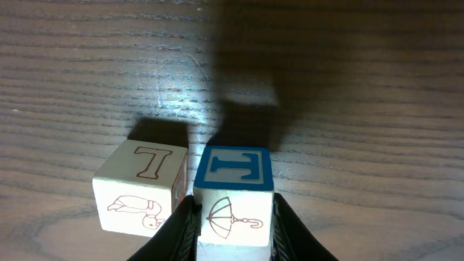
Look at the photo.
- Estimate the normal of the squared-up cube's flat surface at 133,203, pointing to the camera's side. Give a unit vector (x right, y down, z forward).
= (-0.03, 0.38, -0.93)
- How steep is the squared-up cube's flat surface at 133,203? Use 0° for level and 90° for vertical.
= 6°
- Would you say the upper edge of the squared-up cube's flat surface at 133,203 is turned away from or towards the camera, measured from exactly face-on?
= towards the camera
